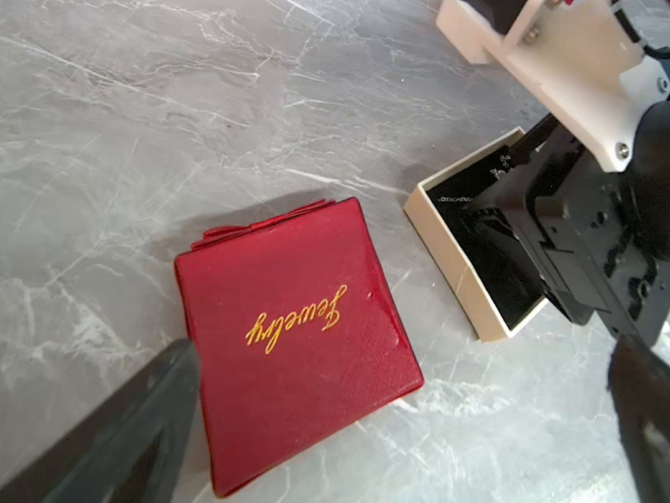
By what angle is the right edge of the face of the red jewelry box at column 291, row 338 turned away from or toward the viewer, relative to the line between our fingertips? 15 degrees away.
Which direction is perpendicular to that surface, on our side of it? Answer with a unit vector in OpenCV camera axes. x=0.11, y=-0.26, z=-0.96
